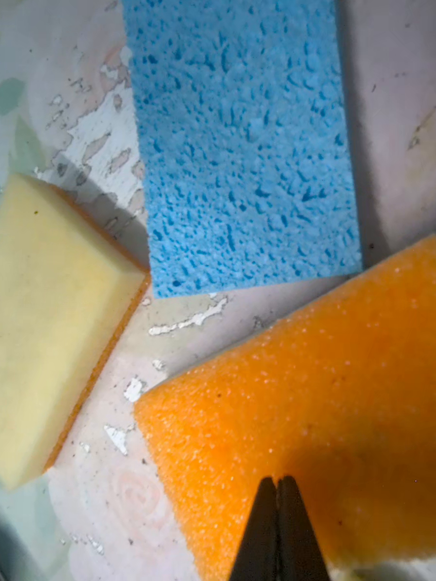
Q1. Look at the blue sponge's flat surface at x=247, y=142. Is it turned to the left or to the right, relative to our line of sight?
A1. to the left

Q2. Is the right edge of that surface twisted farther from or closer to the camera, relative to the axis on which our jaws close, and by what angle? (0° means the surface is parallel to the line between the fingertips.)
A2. closer to the camera by 20 deg

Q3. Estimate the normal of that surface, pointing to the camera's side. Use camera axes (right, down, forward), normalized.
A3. [-0.48, 0.02, -0.87]

